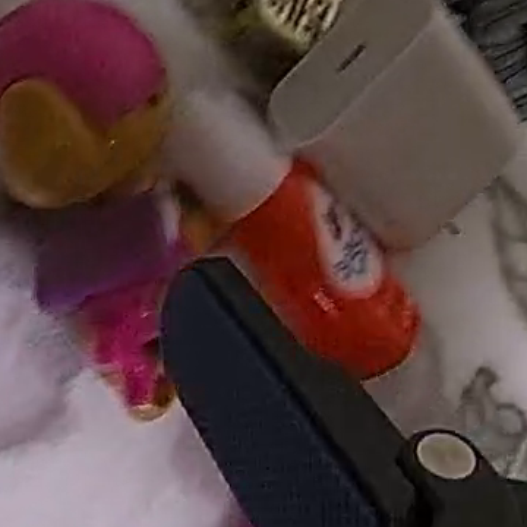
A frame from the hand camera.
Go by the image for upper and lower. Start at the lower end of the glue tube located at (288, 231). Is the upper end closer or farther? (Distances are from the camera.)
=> Closer
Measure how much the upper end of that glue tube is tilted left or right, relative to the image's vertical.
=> 38 deg left
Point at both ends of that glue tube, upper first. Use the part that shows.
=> (180, 96) and (390, 370)
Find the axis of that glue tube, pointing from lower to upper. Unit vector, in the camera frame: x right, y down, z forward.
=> (-0.60, -0.73, -0.34)
